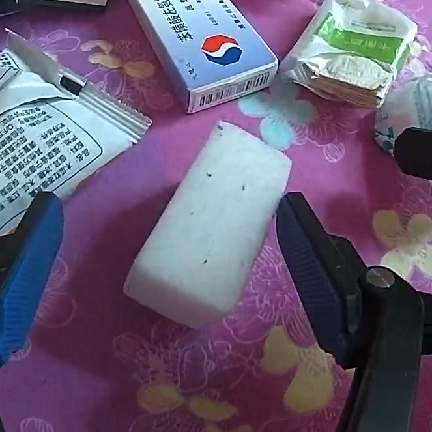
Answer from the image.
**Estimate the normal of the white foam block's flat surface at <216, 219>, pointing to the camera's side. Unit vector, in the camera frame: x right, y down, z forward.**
(0.30, -0.36, -0.88)

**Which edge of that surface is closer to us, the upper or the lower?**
lower

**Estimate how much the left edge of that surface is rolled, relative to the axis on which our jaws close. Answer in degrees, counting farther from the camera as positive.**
-11

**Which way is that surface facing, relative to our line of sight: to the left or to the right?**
right

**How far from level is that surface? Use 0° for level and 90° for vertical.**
10°

